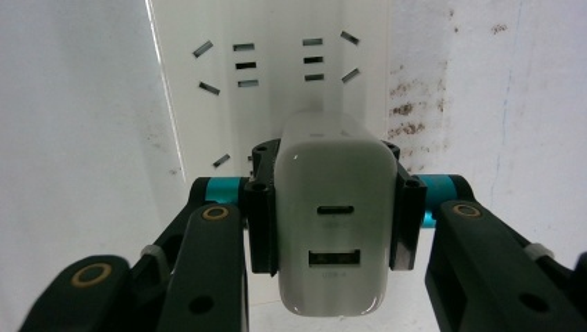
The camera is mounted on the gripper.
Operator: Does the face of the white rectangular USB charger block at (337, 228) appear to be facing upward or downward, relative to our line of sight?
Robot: Down
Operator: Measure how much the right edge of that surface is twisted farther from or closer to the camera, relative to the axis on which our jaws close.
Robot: 1 degree farther
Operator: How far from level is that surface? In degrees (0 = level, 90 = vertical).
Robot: 8 degrees
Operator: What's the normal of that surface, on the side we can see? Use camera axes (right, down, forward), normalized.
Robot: [0.03, 0.27, -0.96]
